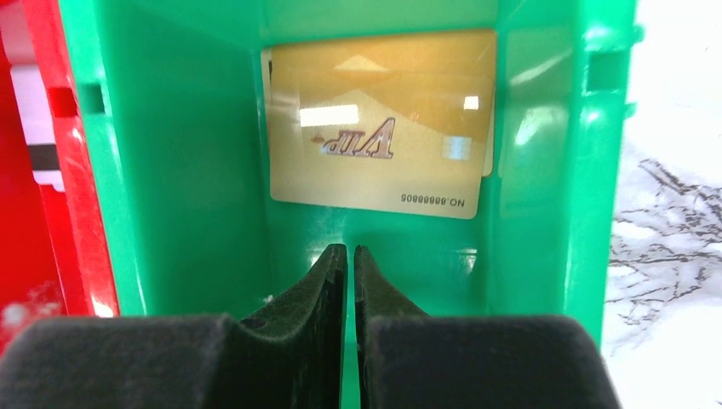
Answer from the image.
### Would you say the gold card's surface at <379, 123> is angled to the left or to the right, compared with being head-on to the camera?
Left

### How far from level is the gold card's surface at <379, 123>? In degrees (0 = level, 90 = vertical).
4°

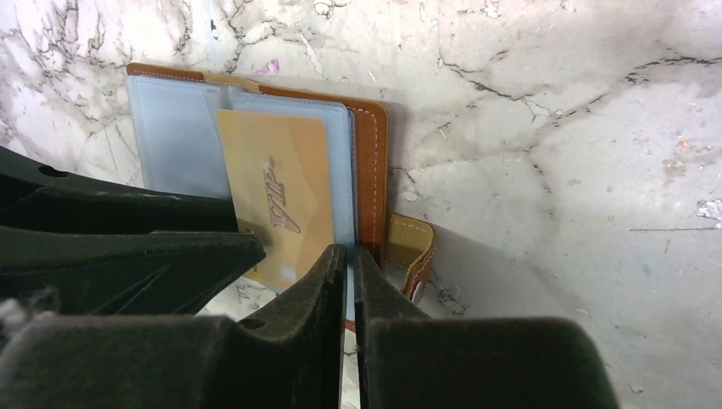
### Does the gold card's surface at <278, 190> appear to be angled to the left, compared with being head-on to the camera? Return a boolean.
True

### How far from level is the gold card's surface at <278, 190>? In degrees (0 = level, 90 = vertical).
5°

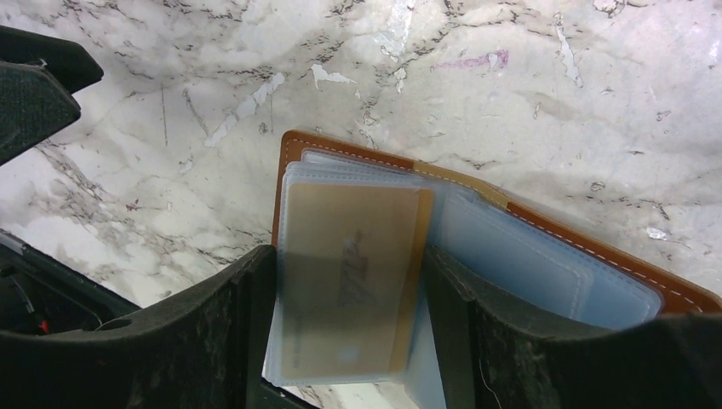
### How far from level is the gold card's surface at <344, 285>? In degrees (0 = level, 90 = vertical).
31°

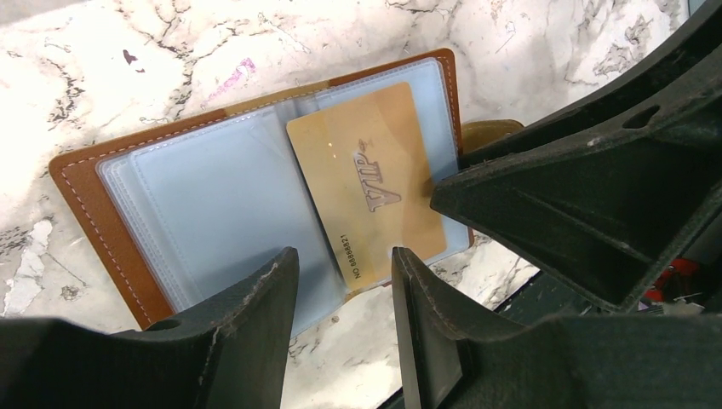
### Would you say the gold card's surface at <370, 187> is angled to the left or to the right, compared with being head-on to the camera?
Right

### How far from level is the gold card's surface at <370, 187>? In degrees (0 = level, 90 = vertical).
13°

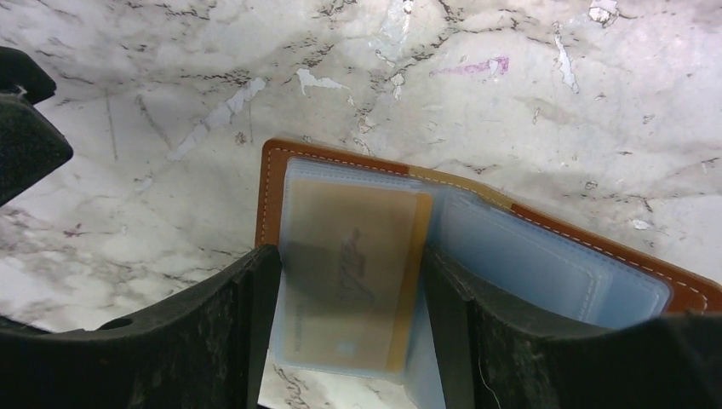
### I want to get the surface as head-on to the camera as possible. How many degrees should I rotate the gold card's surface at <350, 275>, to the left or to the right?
Turn it 5° right

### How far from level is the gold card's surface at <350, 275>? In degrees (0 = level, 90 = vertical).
9°

